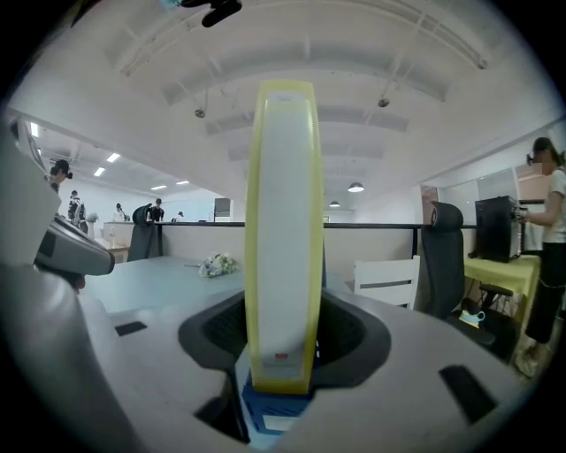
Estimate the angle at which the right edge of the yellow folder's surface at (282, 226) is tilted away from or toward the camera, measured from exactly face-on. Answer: 1° away
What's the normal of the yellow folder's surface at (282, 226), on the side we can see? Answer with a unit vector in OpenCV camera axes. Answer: x=0.02, y=-0.05, z=-1.00
